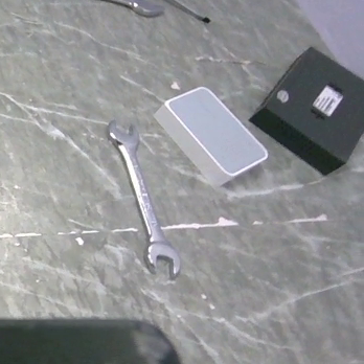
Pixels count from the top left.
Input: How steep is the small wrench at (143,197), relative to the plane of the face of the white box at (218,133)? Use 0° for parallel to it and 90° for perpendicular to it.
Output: 3 degrees
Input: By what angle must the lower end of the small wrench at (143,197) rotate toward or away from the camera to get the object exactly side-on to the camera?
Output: turn it 24 degrees away from the camera
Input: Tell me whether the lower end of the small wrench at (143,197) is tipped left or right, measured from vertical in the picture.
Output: right
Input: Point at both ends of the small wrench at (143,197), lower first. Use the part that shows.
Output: (169,279) and (118,118)
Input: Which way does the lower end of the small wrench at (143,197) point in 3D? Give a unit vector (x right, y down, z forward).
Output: [0.29, 0.87, -0.41]
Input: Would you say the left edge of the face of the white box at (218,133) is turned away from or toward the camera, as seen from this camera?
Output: toward the camera
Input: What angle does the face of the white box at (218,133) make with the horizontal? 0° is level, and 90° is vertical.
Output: 4 degrees
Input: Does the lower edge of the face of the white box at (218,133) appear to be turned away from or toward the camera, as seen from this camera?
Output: toward the camera
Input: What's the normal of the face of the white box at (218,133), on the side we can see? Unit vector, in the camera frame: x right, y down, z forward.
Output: [0.52, -0.46, -0.71]
